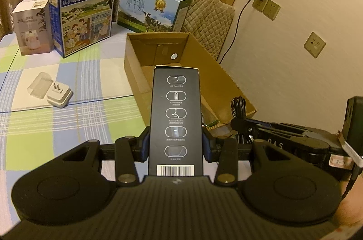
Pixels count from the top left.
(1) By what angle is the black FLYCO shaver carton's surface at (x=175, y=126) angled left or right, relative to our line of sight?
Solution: 4° right.
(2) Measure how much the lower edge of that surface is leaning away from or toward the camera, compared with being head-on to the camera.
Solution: 16° toward.
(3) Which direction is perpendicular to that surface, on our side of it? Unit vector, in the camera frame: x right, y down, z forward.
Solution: x=0.10, y=-0.30, z=-0.95
